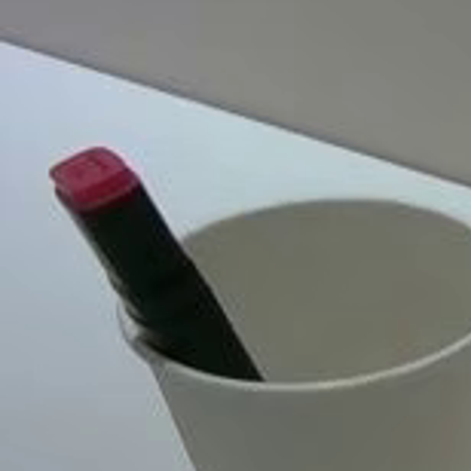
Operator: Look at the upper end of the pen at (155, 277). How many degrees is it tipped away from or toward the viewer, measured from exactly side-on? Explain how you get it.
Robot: Ends: upper (70, 156); lower (234, 391)
Axis, lower to upper (right, down, forward): (-0.38, -0.75, -0.55)
Result: Toward by 34°.
